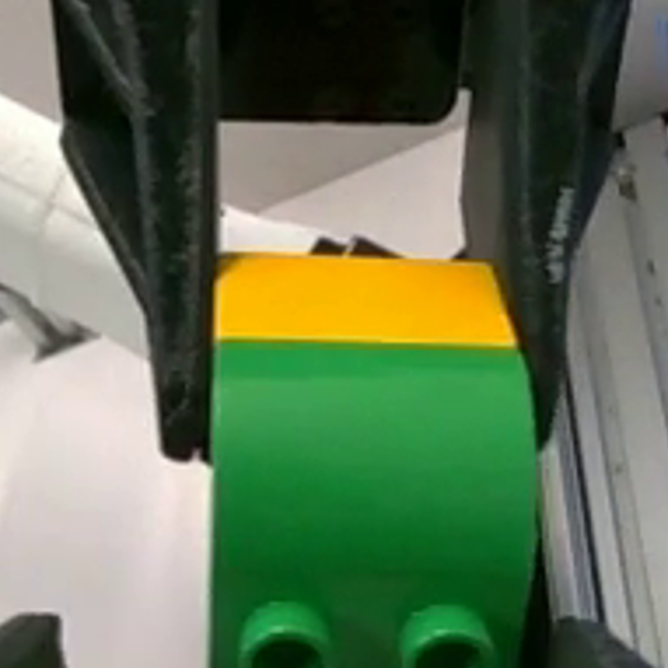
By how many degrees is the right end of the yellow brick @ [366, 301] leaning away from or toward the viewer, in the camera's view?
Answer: away by 2°
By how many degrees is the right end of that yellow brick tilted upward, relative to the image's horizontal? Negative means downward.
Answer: -3
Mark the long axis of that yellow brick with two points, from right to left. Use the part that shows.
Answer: [514, 310] and [218, 293]
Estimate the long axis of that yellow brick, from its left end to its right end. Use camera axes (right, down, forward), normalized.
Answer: (1.00, 0.05, 0.01)
